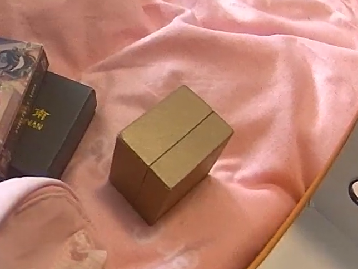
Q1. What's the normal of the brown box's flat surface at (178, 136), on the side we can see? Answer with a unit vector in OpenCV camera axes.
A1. (0.21, -0.52, -0.83)

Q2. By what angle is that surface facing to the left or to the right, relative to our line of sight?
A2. 14° right

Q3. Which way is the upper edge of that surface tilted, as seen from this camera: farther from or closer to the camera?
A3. Farther

